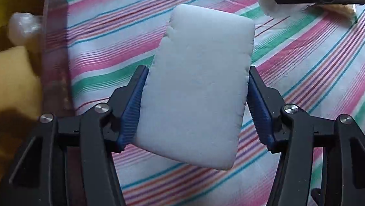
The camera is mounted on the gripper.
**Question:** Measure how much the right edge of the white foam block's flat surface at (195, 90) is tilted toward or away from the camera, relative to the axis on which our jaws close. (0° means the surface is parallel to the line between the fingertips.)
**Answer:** 2° toward.

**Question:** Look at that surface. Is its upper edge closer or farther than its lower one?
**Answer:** Farther.

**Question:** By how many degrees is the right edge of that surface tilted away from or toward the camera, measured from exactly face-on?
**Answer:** 1° toward.

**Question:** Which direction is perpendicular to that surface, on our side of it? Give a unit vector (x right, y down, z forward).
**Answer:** x=-0.08, y=-0.20, z=-0.98

